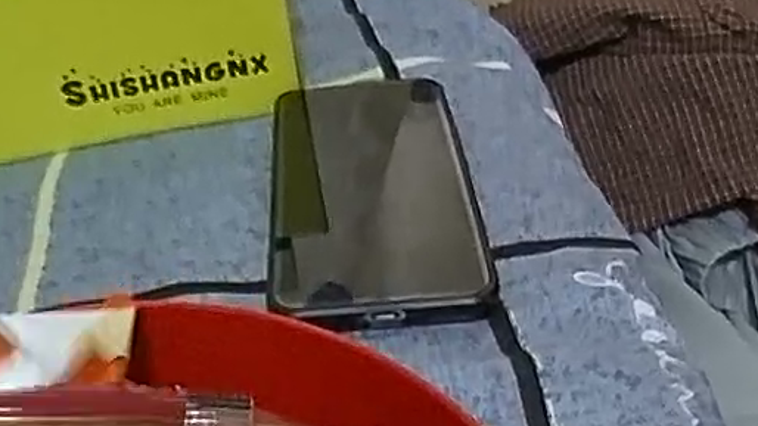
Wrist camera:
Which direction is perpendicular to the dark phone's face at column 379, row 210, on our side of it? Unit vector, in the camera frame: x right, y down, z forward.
[-0.10, -0.83, -0.55]
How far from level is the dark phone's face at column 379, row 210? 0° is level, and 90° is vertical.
2°.
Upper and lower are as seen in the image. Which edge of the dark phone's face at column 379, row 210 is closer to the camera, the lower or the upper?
The lower edge.
